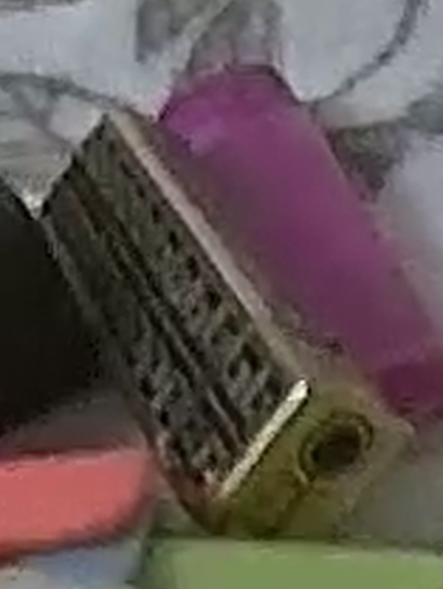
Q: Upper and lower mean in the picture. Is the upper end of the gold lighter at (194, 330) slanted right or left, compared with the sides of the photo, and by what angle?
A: 34 degrees left.
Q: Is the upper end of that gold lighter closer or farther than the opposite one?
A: Farther.
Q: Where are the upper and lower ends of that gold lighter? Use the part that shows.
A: (69, 142) and (320, 520)
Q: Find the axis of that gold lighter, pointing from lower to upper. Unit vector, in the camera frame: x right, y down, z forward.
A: x=-0.33, y=-0.47, z=0.82
